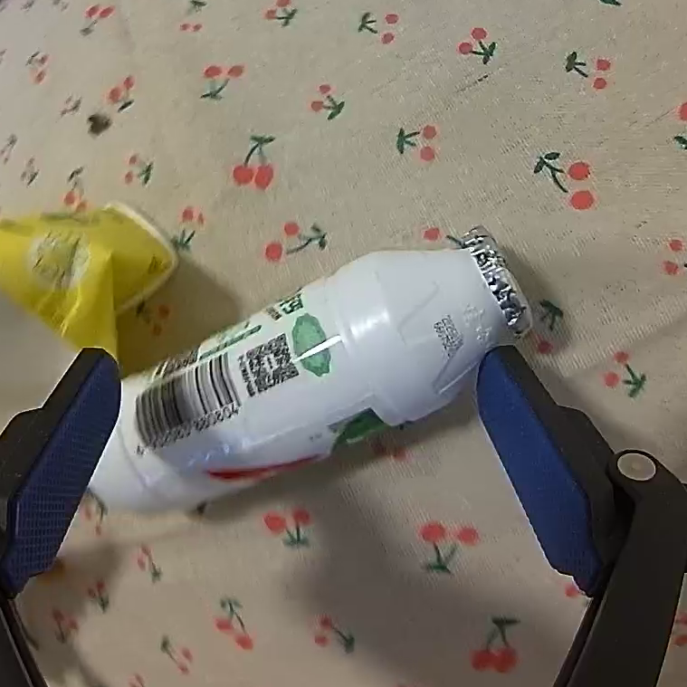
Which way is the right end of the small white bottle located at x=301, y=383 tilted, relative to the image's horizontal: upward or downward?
Up.
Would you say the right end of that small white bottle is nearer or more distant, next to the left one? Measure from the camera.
Nearer.
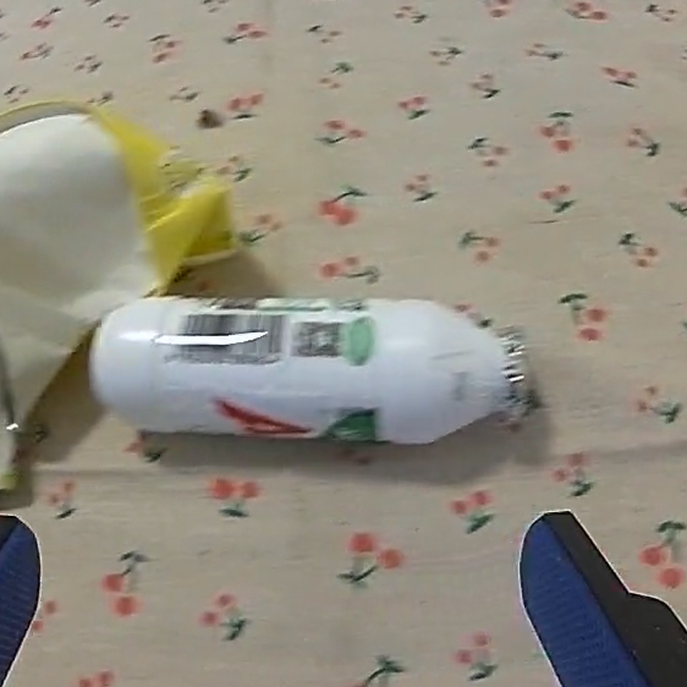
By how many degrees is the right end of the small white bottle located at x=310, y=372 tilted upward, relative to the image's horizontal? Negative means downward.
-1
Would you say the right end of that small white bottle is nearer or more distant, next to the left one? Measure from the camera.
Nearer.
